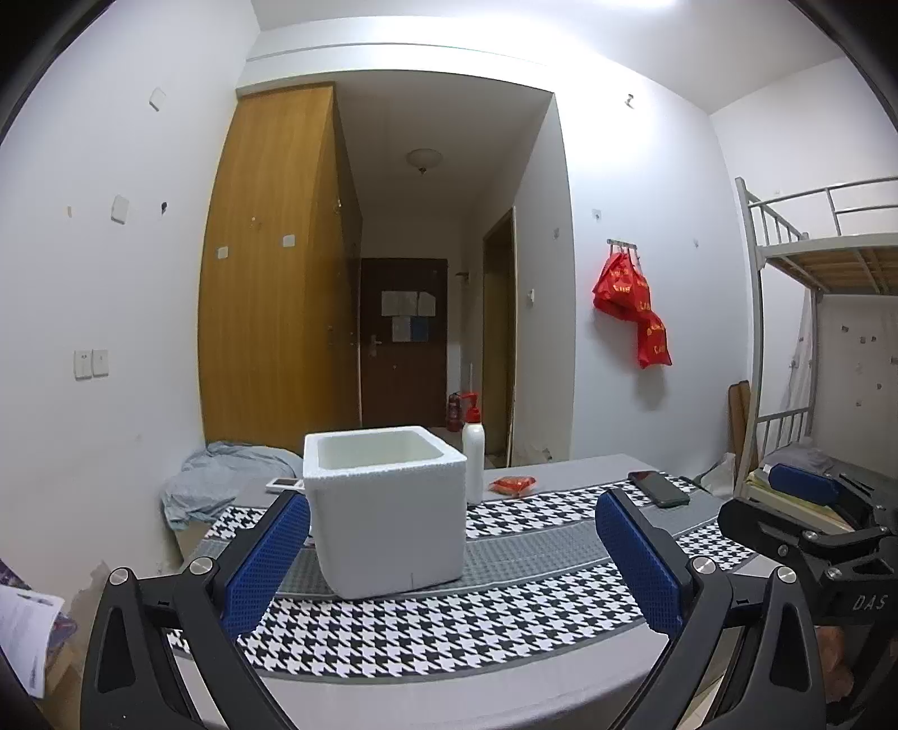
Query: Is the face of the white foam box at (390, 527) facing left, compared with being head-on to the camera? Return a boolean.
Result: false
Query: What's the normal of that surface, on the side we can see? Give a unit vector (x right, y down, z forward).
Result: (0.34, 0.04, -0.94)
